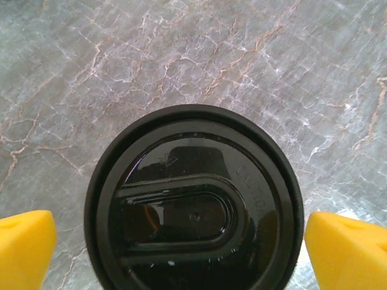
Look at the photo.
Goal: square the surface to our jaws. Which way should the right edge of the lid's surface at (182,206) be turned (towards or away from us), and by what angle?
Turn it 3 degrees away from us.

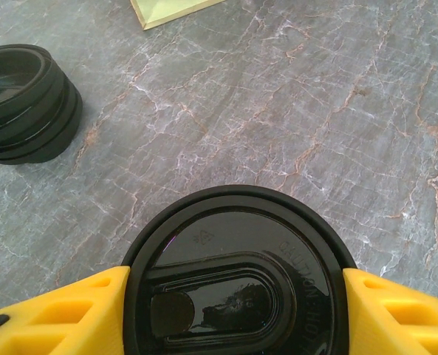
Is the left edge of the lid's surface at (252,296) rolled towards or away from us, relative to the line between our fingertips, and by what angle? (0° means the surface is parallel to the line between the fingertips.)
1 degree away.

